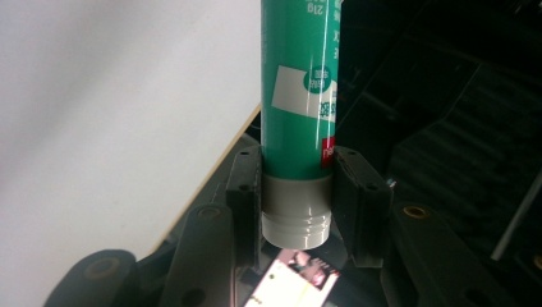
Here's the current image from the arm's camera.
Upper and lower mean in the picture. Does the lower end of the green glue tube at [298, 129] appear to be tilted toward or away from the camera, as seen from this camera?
away
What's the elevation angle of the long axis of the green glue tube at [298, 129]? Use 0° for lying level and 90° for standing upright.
30 degrees
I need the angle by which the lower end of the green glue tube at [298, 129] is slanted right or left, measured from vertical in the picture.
2 degrees left
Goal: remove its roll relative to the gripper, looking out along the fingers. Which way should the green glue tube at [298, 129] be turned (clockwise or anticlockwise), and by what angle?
0 degrees
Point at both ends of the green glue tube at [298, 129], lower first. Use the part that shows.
[295, 249] and [302, 0]
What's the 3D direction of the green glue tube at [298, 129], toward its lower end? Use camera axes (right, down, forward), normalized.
[0.00, 0.96, 0.27]
